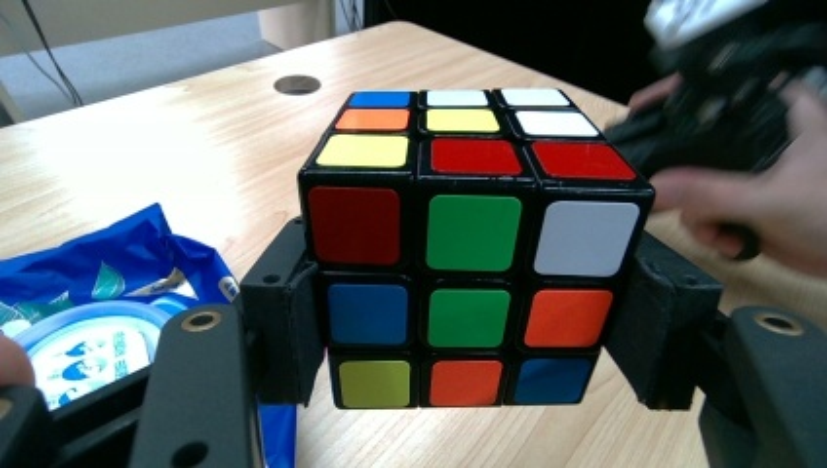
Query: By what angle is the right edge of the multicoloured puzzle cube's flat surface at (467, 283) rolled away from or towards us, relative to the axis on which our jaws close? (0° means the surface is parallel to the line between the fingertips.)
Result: 1° towards us
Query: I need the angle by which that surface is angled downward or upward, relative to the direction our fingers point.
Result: 9° downward
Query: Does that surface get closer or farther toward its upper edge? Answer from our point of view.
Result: closer
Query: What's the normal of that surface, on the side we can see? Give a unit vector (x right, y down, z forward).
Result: [-0.02, 0.44, -0.90]
